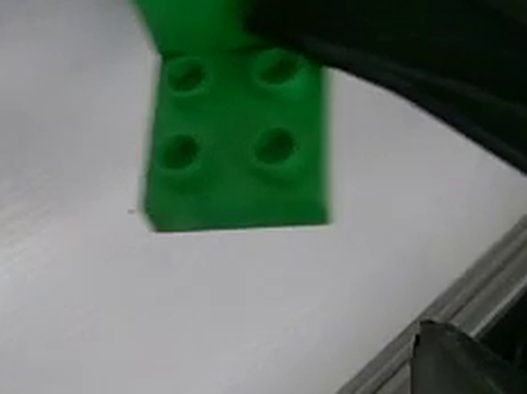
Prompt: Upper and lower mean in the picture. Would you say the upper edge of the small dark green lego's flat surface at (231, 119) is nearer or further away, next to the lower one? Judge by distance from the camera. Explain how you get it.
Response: Normal (right, down, forward): x=-0.11, y=-0.42, z=-0.90
Result: Further away.

